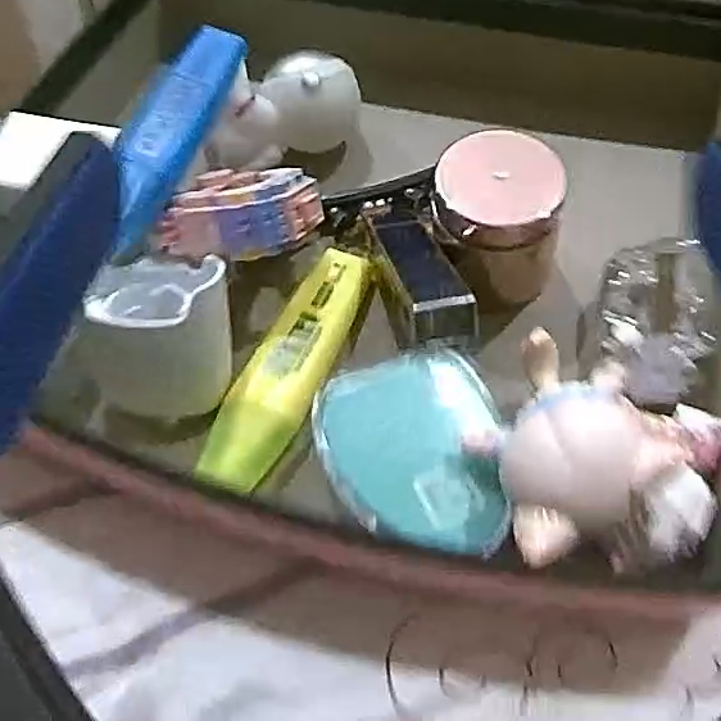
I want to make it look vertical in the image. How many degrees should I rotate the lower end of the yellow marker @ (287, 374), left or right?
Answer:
turn it 31° right
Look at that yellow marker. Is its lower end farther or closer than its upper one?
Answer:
closer
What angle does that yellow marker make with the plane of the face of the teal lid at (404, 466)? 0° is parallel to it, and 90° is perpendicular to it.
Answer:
2°
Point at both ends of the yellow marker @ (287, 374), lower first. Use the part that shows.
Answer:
(215, 492) and (358, 252)
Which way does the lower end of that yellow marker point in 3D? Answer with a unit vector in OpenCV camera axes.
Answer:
[-0.42, 0.83, -0.37]
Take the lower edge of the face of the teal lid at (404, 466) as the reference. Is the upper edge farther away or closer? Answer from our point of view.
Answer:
farther away
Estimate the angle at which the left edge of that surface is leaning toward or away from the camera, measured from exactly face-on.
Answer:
0°
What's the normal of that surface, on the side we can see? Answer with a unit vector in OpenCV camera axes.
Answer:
[-0.05, -0.40, -0.92]
